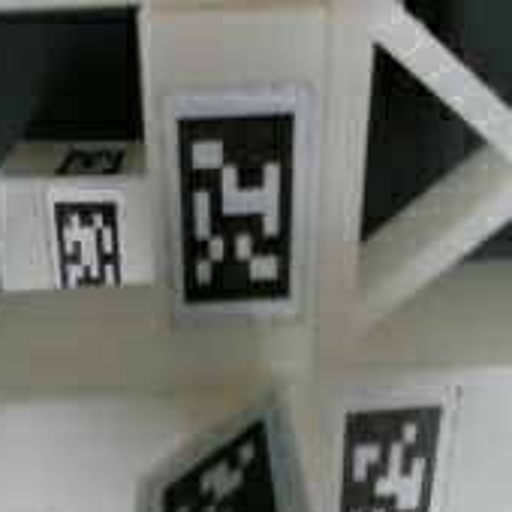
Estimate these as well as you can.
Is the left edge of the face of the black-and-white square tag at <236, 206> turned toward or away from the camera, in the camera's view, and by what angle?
4° toward.
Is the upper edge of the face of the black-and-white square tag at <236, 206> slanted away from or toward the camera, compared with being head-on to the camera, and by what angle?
19° toward.
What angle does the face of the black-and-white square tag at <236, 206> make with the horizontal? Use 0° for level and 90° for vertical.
1°.
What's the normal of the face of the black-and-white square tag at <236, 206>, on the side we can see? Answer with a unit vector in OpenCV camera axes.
[0.10, 0.38, -0.92]
